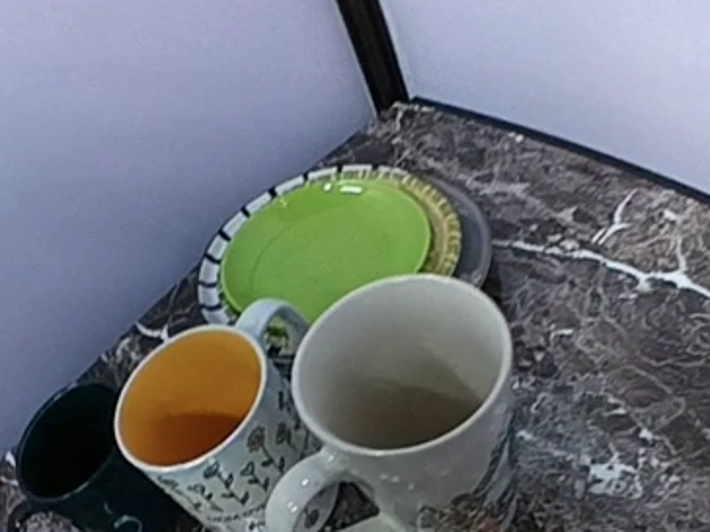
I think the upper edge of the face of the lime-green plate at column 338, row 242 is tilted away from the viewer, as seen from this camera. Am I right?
yep

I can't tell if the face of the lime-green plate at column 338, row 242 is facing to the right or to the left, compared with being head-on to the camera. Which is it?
to the left

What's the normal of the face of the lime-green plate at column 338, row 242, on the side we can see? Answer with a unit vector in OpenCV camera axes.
x=-0.25, y=-0.65, z=-0.71

